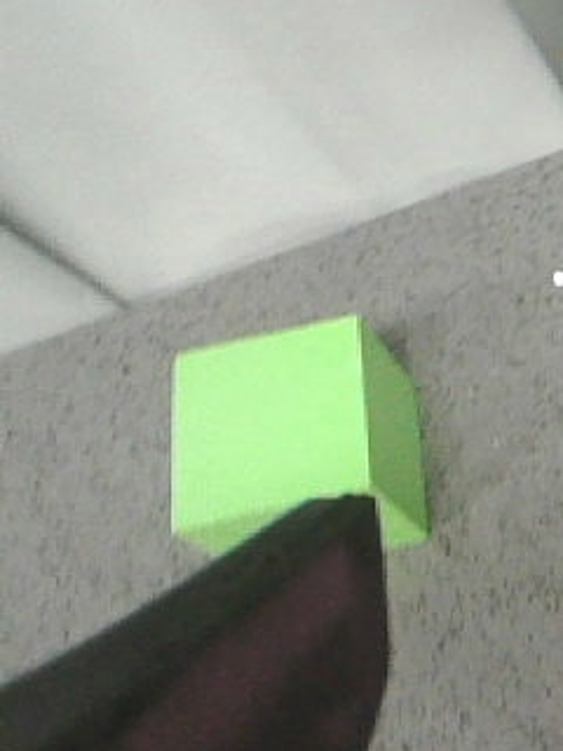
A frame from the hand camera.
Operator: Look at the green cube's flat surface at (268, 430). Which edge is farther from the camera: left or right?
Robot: Left
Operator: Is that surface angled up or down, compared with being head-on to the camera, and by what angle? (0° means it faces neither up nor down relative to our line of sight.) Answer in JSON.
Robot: {"direction": "up", "degrees": 23}
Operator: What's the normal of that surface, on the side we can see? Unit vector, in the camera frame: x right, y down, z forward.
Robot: (-0.37, -0.40, -0.84)
